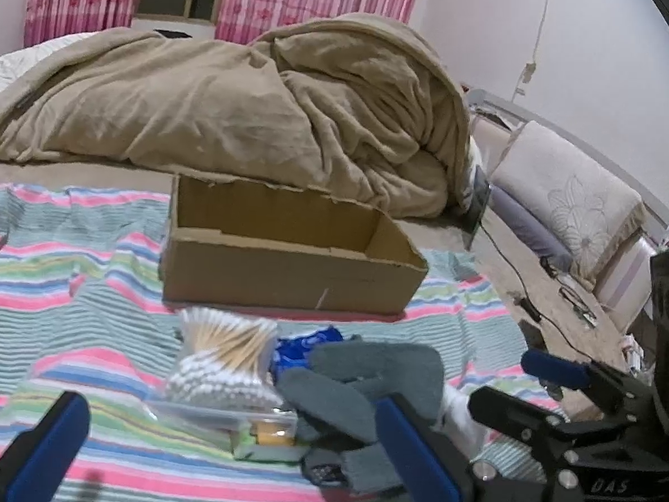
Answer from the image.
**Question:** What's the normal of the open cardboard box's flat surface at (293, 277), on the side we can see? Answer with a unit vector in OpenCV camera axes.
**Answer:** [0.30, 0.65, -0.70]

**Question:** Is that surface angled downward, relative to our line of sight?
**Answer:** yep

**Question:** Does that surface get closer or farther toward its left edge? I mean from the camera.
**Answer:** closer

